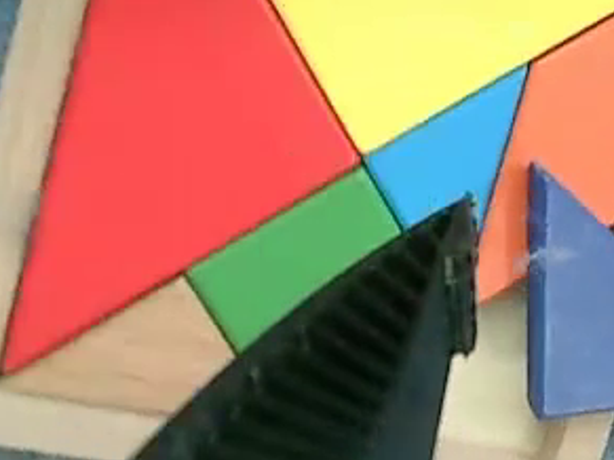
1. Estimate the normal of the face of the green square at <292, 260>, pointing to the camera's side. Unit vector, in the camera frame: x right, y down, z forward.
[0.04, 0.28, -0.96]
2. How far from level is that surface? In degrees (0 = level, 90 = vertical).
1°
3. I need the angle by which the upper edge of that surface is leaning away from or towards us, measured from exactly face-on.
towards by 18°
